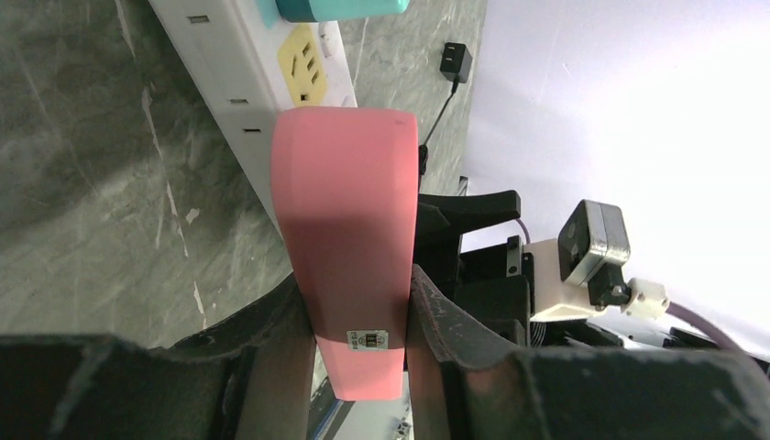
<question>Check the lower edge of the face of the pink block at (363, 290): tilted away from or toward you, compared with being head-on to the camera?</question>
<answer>Away from me.</answer>
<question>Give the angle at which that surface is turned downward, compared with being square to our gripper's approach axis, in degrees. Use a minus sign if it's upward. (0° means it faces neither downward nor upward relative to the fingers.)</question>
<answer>-4</answer>
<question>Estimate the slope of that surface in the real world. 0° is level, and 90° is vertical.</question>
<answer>64°.</answer>
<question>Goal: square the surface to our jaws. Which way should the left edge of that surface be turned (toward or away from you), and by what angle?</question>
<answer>Turn it 1° away from me.</answer>
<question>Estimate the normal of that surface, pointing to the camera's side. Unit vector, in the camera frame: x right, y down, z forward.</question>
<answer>(0.01, 0.72, -0.69)</answer>
